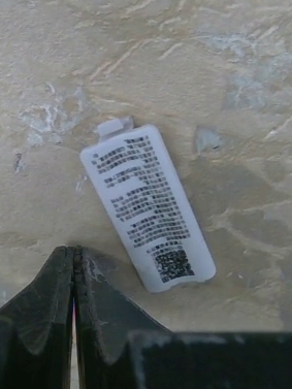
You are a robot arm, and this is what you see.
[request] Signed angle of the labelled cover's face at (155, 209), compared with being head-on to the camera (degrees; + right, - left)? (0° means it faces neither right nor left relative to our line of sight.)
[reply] -3
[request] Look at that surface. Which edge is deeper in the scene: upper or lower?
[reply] lower
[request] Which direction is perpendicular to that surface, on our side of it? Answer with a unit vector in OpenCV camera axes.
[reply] (-0.06, 0.48, -0.88)
